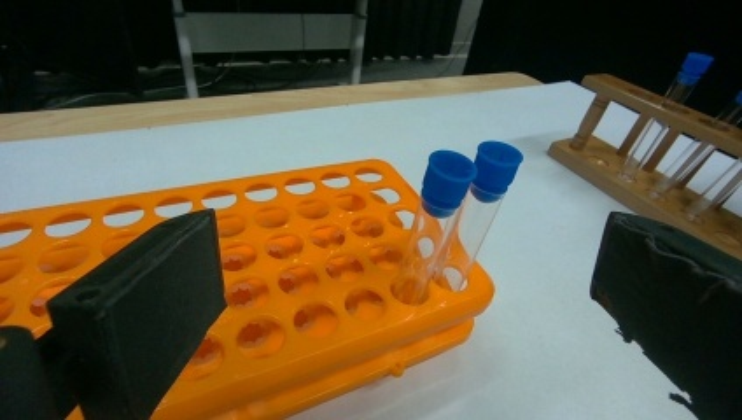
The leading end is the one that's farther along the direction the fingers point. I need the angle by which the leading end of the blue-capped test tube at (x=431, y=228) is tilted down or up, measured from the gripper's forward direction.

down by 63°

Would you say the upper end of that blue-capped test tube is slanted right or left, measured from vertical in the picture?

right

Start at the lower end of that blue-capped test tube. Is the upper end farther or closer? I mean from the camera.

closer

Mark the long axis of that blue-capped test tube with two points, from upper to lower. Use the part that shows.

(x=456, y=152) and (x=406, y=303)

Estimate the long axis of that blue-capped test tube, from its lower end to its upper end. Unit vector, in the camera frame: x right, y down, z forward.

x=0.12, y=-0.72, z=-0.69

